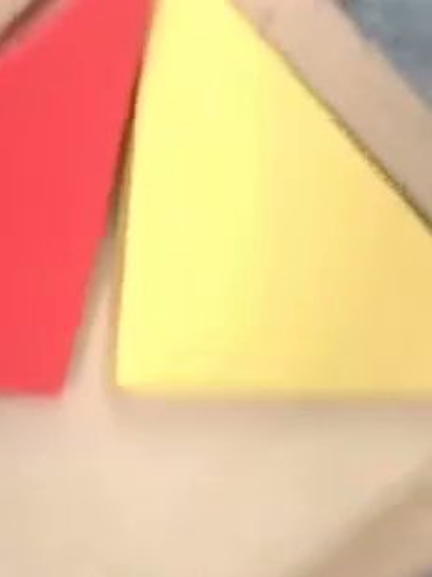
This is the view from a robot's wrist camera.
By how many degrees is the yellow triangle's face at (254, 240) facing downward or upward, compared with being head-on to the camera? 0 degrees
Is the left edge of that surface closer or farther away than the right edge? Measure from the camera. closer
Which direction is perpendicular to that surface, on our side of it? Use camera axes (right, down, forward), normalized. x=0.34, y=0.05, z=-0.94
